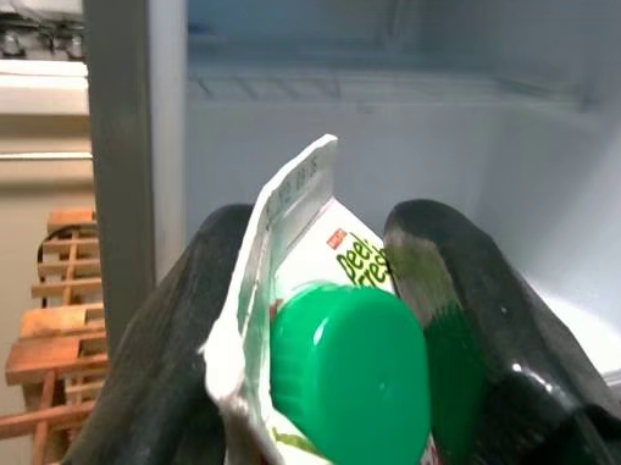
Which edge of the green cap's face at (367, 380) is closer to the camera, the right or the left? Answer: the left edge
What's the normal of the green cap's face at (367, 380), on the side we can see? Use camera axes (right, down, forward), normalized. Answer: [0.46, -0.16, -0.87]
